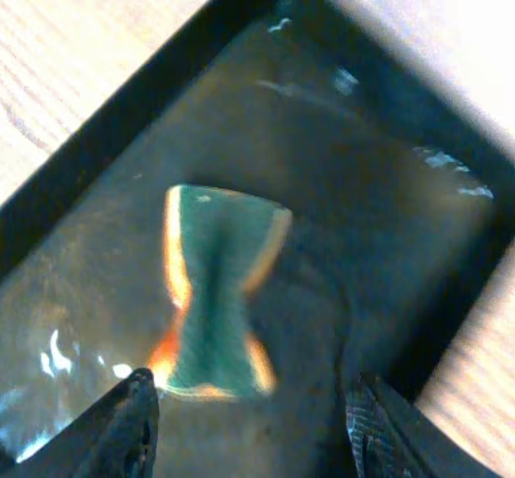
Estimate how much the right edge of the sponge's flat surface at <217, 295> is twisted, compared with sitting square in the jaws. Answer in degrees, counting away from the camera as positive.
10
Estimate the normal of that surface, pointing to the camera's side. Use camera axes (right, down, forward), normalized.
(0.18, -0.14, -0.97)
